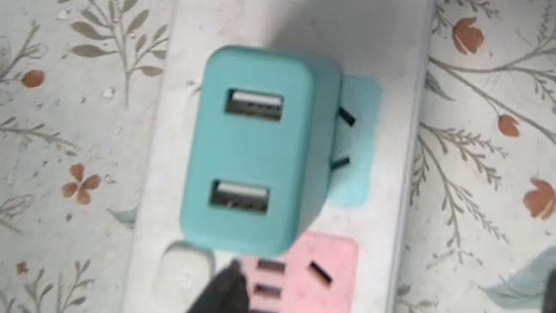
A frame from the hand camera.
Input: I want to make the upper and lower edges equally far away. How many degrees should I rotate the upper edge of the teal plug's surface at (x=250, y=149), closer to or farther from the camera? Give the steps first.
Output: Normal (right, down, forward): (-0.20, 0.14, -0.97)
Result: turn it 7 degrees farther from the camera
